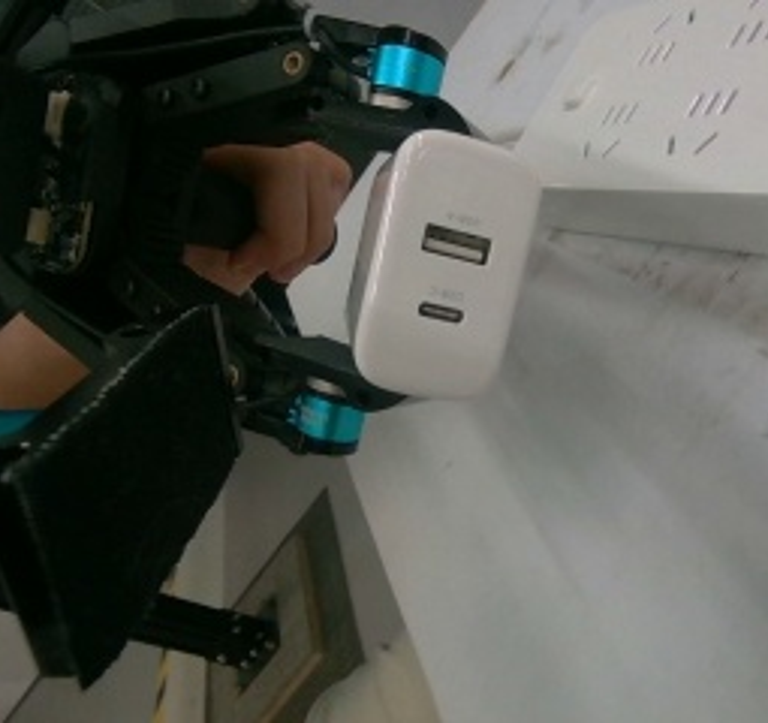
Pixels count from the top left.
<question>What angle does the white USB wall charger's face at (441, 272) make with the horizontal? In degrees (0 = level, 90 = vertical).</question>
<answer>73°.</answer>
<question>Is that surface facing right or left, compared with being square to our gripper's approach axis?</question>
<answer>Right.</answer>
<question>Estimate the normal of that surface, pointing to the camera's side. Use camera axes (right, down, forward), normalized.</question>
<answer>(0.05, 0.14, -0.99)</answer>
